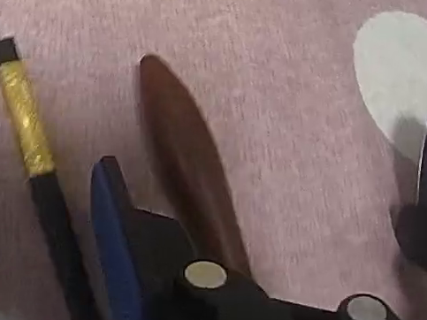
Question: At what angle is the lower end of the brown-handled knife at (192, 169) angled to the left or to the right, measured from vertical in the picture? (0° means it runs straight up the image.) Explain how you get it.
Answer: Ends: lower (233, 284); upper (146, 54)
Result: 21 degrees right

